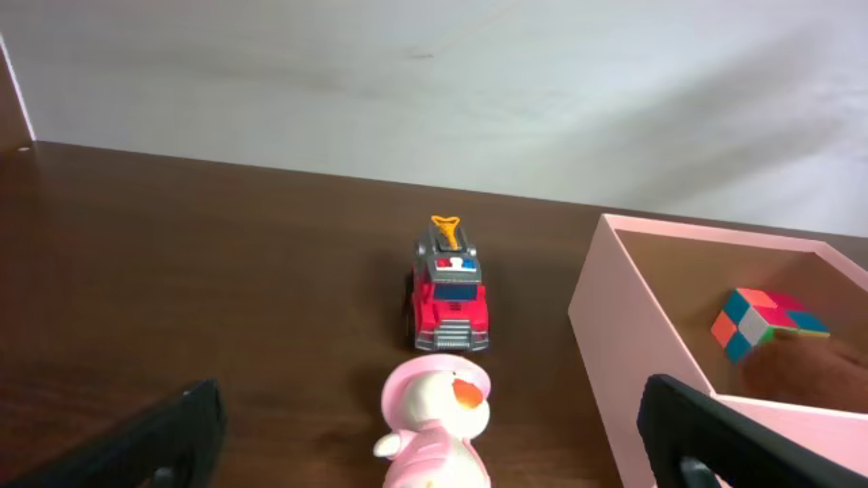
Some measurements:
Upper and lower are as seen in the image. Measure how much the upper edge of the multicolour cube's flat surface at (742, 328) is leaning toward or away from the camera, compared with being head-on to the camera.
7° away from the camera
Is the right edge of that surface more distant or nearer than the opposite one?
nearer
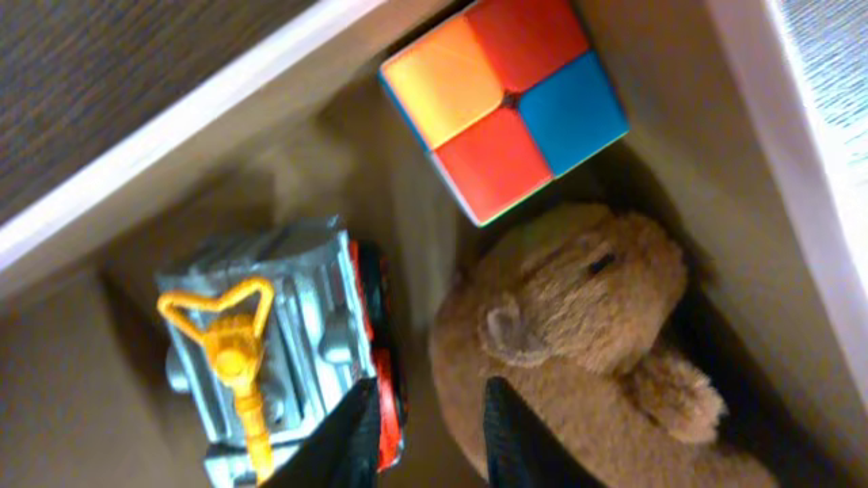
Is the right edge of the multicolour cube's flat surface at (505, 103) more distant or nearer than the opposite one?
more distant
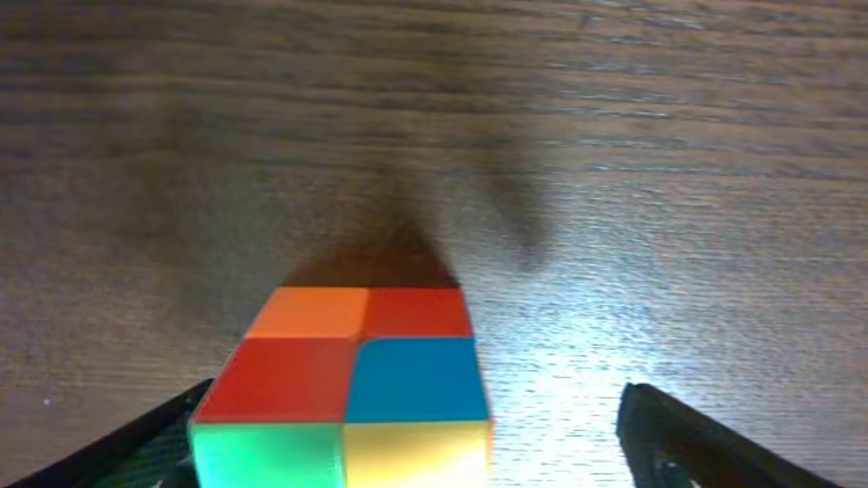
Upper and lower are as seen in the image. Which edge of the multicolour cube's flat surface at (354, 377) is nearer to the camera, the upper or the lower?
the lower edge
